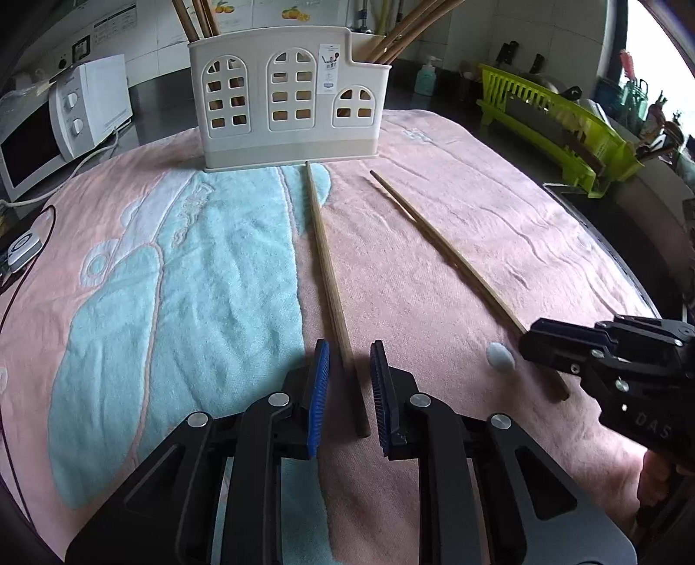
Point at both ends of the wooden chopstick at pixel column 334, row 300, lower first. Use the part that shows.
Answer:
column 365, row 437 and column 306, row 161
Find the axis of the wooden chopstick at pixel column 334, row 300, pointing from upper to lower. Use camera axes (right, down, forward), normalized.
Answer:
(0.20, 0.78, -0.59)
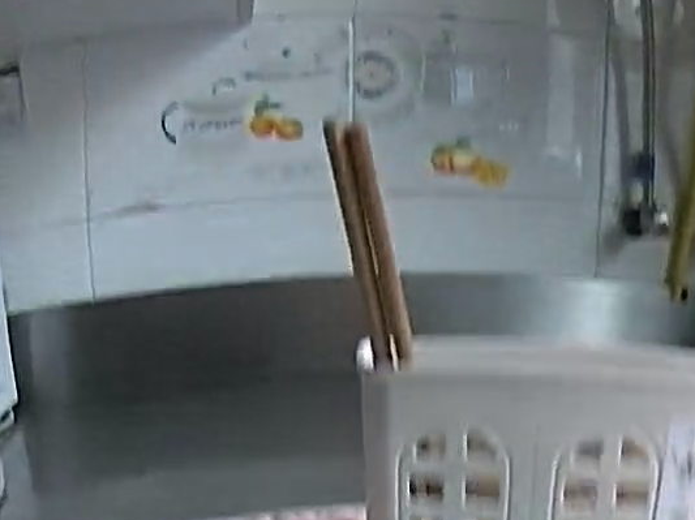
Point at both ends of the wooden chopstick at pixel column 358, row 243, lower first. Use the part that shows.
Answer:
column 386, row 369 and column 330, row 119
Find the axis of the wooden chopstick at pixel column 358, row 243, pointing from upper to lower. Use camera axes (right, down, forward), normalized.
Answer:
(0.21, 0.90, 0.39)
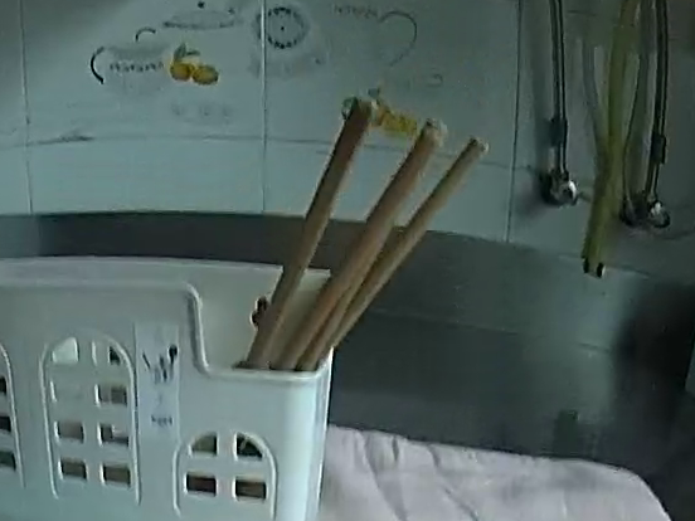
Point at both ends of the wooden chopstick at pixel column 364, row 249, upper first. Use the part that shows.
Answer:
column 438, row 124 and column 289, row 376
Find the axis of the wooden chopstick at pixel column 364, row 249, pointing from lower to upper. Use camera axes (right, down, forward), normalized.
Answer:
(0.41, -0.73, -0.55)
